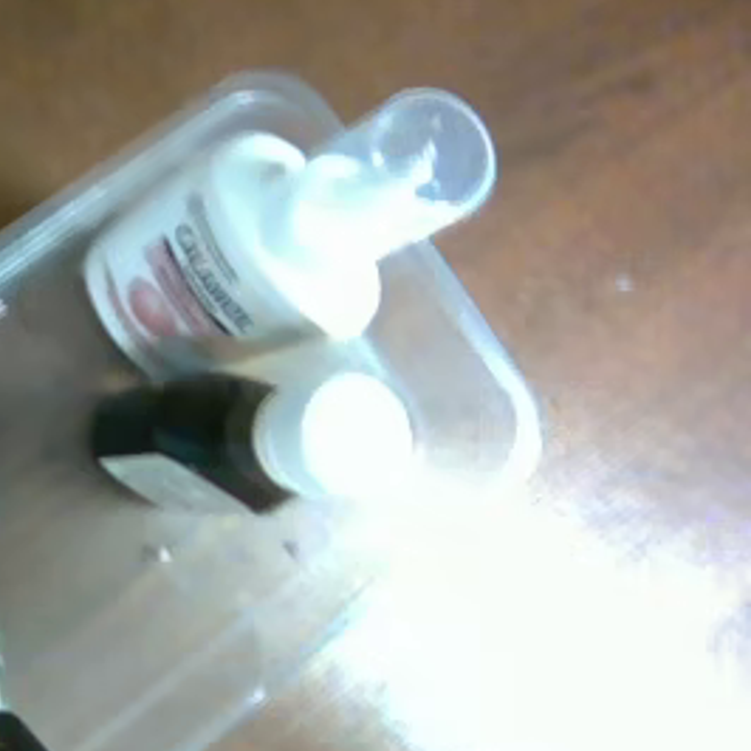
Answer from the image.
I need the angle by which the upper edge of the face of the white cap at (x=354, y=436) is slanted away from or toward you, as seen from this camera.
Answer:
5 degrees away from me
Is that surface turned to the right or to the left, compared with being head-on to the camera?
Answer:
to the right
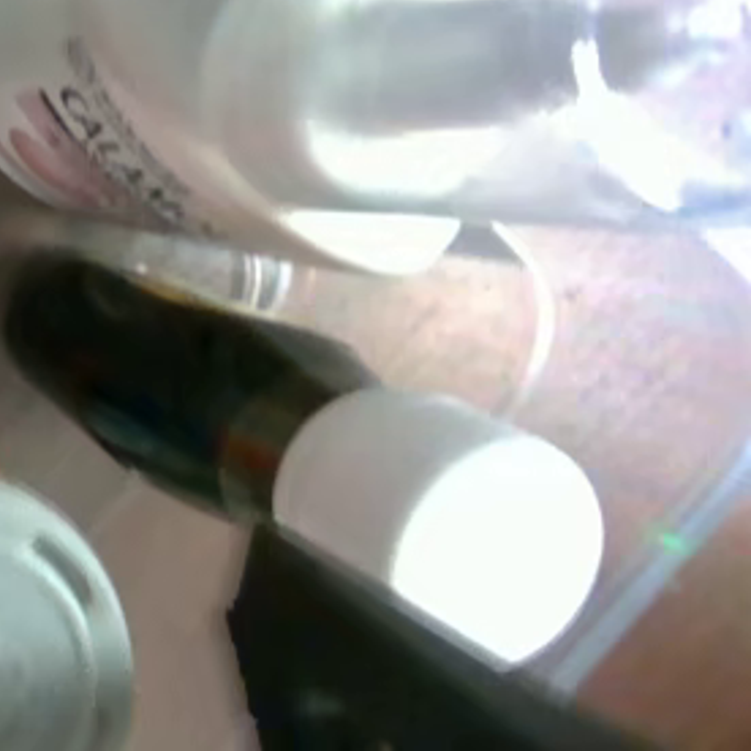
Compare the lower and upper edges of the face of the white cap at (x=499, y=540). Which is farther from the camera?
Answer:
the lower edge
